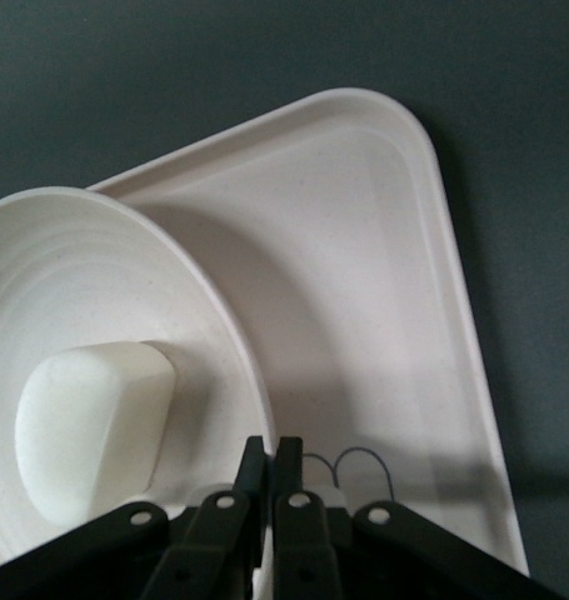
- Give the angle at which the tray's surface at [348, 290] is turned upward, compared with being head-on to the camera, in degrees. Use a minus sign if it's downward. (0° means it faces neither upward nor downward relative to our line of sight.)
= 2
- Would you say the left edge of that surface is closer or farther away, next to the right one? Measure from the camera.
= farther away
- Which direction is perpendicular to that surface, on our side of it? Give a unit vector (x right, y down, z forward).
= [-0.43, -0.01, -0.90]
